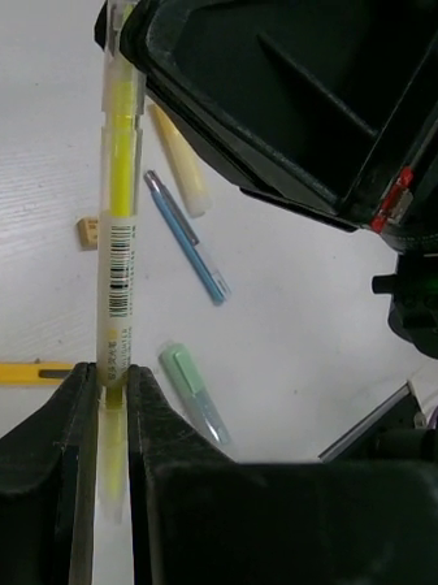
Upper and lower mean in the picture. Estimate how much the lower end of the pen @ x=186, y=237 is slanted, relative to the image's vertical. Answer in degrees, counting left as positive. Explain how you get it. Ends: lower x=224, y=301; upper x=147, y=171
Result: -31
